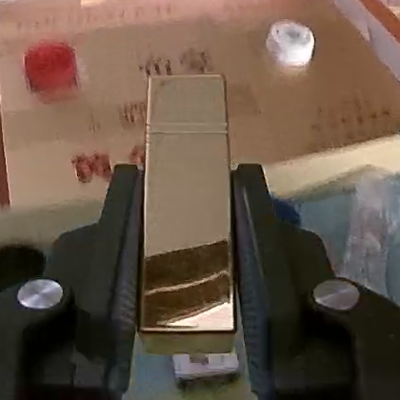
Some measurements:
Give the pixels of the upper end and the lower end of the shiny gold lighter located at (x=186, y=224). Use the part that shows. (x=188, y=73) and (x=185, y=373)
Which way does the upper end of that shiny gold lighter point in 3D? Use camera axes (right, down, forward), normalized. x=0.00, y=-0.92, z=0.38
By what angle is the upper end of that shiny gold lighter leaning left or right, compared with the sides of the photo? 1° right
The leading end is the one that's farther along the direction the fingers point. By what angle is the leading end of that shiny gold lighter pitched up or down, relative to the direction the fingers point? 36° up
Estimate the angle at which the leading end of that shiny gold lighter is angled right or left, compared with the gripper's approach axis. 1° right
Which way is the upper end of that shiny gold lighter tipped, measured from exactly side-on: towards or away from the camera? Away from the camera
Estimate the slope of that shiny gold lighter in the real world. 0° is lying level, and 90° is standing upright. 17°
